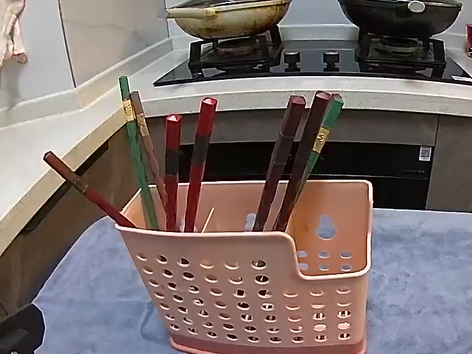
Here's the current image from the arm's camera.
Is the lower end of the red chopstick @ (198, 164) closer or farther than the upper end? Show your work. Ends: lower (188, 232); upper (210, 97)
Axis, upper to lower (right, down, forward): (-0.18, 0.77, 0.62)
Result: Farther
